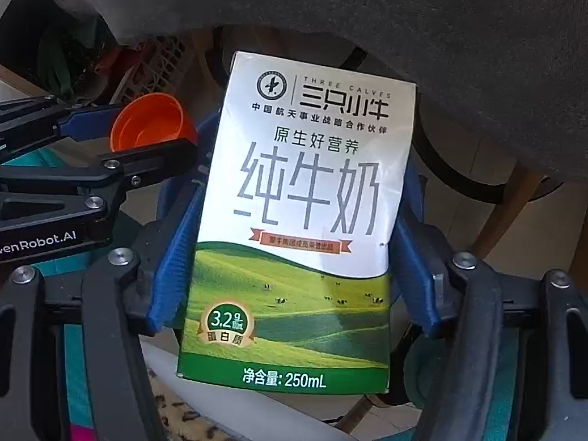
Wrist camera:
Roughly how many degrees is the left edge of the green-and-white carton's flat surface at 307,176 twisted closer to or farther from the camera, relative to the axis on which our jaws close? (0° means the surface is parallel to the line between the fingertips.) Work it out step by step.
Normal (right, down, forward): x=-0.02, y=-0.03, z=-1.00
Line between the fingertips: x=1.00, y=0.00, z=0.02
Result: farther by 2°
